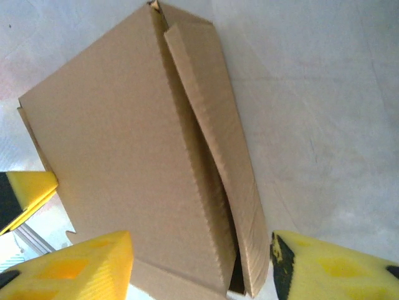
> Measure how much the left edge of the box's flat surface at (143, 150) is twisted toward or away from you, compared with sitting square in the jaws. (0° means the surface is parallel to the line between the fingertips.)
36 degrees away from me
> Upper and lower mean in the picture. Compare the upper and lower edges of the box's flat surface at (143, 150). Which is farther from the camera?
The lower edge
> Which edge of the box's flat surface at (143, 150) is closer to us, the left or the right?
The right edge
